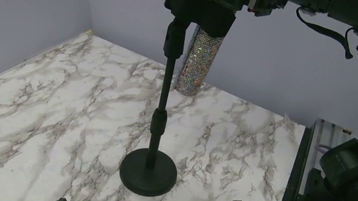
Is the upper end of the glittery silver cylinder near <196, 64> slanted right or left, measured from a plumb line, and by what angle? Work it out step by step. Ends: upper <210, 31>; lower <182, 94>
Axis, lower to upper (right, down, forward): x=0.35, y=-0.78, z=-0.52
Up: x=0.19, y=-0.81, z=-0.56
Result: 9 deg right
